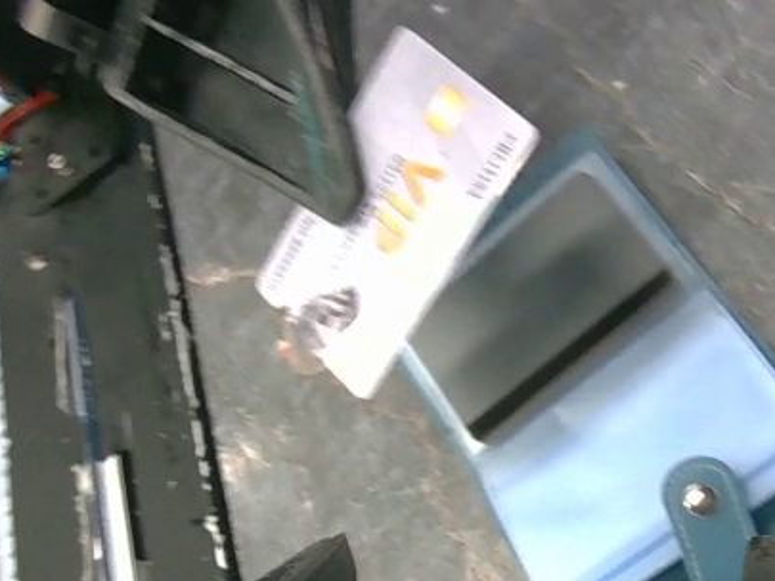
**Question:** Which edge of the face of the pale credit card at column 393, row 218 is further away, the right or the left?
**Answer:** The left edge.

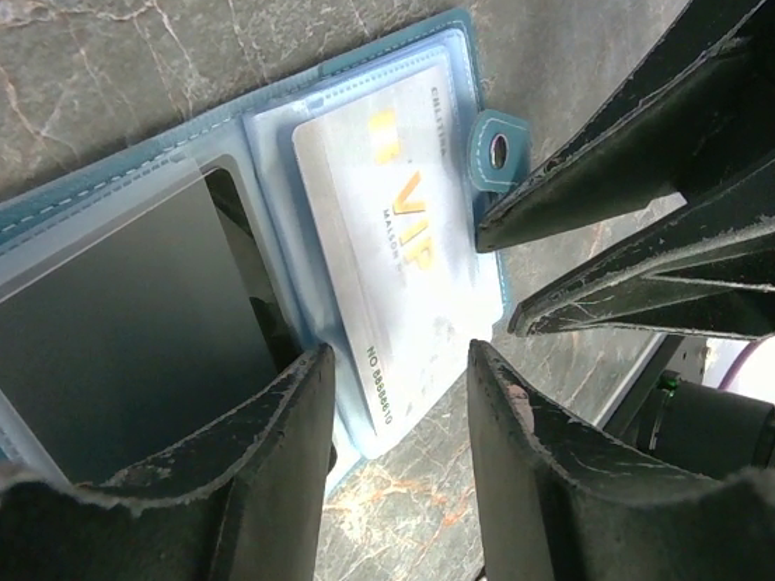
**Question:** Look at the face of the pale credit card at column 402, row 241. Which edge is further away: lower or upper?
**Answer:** The lower edge.

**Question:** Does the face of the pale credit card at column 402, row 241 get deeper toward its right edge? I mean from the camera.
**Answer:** Yep.

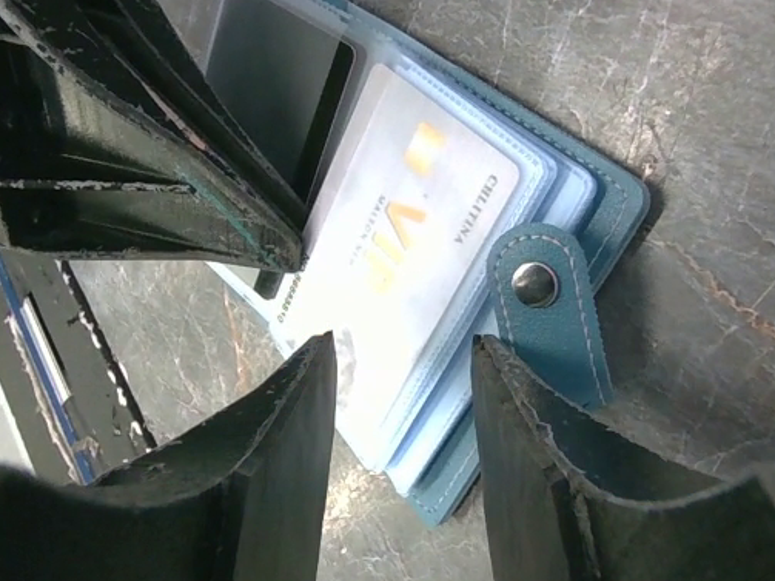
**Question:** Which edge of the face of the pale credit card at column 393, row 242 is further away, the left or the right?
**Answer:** The left edge.

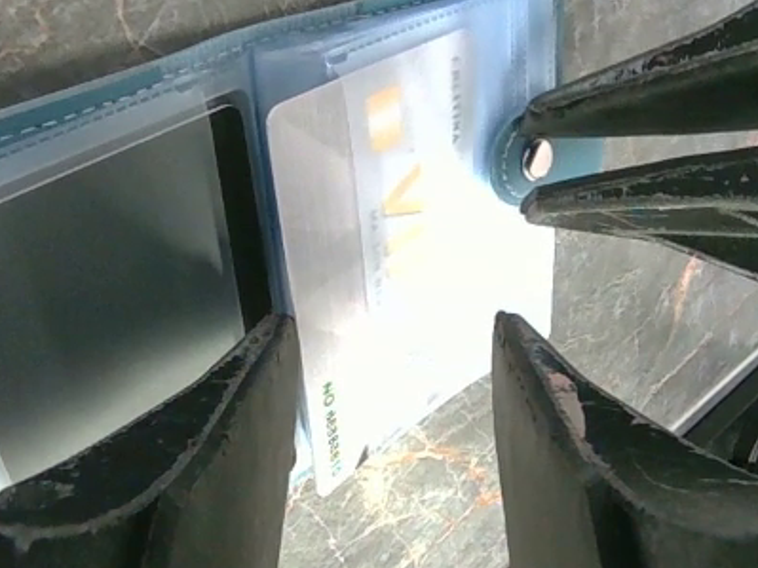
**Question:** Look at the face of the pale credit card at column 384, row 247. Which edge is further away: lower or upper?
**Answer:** The lower edge.

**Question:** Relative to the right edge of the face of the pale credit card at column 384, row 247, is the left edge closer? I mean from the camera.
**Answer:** Yep.

